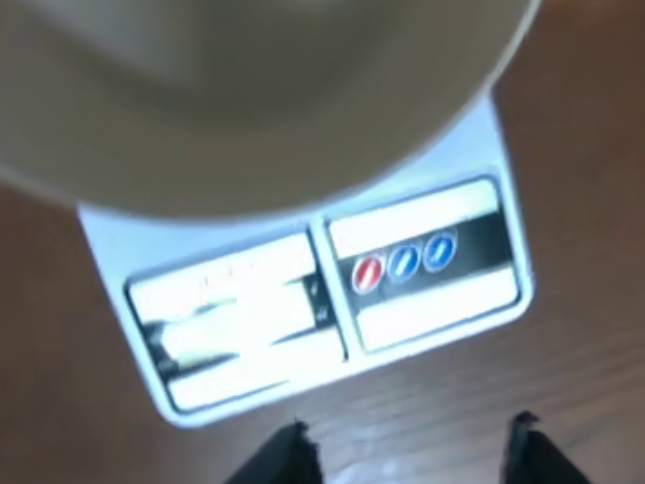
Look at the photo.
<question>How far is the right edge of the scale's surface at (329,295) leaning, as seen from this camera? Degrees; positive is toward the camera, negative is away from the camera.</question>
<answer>-5</answer>
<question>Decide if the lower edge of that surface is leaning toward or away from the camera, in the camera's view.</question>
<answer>away from the camera</answer>
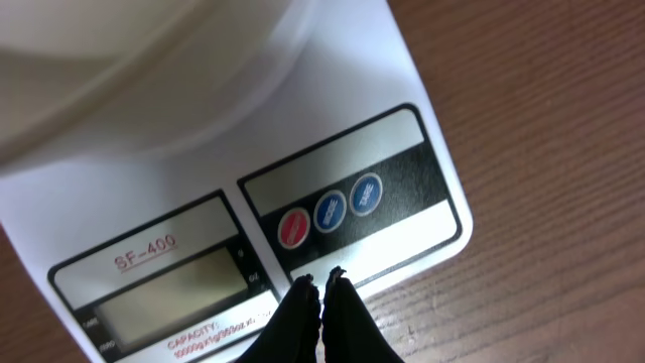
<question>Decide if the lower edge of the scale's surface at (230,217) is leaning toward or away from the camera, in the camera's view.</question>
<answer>away from the camera</answer>
